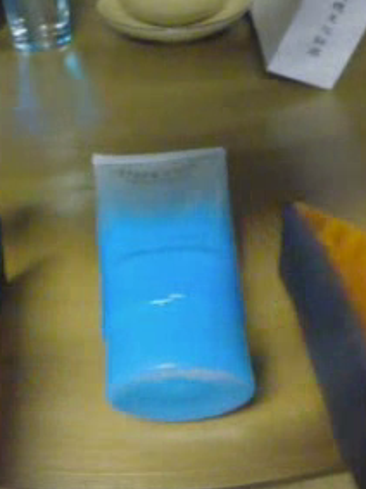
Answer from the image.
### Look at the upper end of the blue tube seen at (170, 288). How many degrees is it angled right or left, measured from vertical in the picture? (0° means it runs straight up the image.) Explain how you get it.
Ends: upper (154, 150); lower (186, 422)
Result: 7° left

